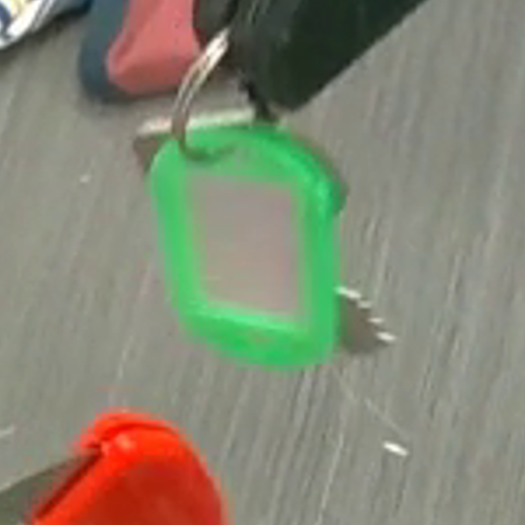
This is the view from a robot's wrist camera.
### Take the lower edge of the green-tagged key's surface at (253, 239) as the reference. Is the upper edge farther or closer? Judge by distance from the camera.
Closer.

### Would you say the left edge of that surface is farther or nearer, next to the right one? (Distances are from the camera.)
Farther.

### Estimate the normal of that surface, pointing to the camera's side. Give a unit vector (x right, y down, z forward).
[-0.44, 0.64, -0.63]

